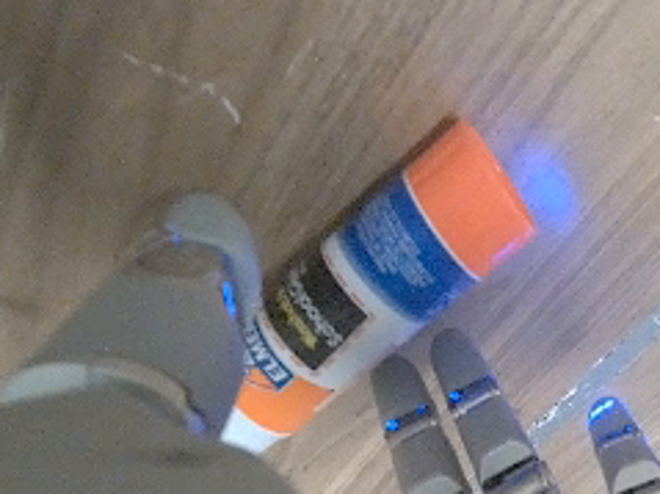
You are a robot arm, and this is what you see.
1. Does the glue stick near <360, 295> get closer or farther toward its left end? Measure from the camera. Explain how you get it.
Ends: left <216, 432>; right <498, 164>
Axis, right to left (right, down, forward): (-0.69, 0.65, 0.31)
Result: Farther.
